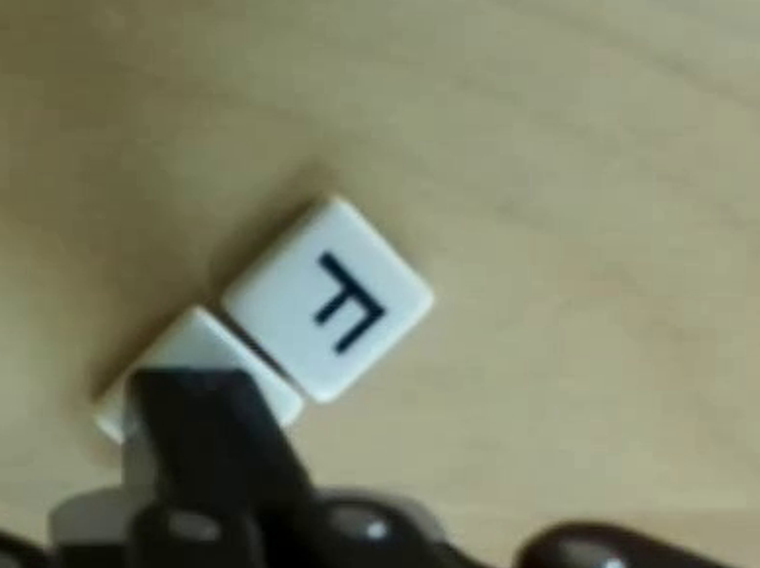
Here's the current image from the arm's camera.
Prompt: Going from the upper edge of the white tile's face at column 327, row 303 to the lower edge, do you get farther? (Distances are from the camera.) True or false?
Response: True.

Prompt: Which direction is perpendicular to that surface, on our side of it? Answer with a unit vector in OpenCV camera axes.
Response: x=0.29, y=0.28, z=-0.92

